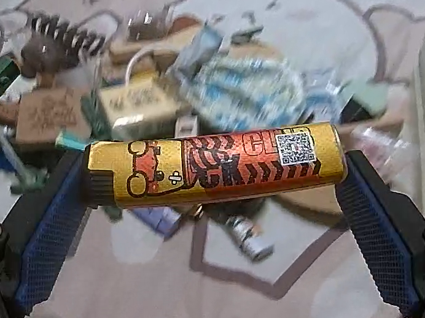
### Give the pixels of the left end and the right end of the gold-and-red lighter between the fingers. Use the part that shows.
(82, 181) and (344, 149)

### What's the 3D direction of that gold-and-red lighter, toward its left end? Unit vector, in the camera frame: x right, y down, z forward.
[-0.99, 0.12, -0.01]

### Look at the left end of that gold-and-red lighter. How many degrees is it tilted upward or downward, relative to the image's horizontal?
Downward by 7°.

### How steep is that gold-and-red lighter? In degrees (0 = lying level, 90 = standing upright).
1°.

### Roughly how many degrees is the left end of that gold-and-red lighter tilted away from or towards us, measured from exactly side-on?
Towards us by 1°.

